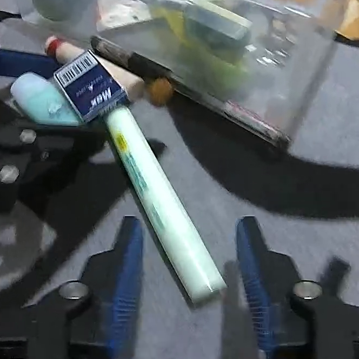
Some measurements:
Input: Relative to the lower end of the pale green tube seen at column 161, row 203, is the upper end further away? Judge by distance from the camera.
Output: yes
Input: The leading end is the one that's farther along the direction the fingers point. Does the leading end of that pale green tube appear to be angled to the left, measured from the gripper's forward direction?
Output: yes
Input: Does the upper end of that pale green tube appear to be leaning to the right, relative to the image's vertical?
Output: no
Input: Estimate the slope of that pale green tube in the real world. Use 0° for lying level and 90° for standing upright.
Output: 1°
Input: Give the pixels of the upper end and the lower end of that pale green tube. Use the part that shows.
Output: column 114, row 108 and column 210, row 296
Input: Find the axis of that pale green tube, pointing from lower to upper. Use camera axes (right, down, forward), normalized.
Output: (-0.43, -0.79, 0.43)
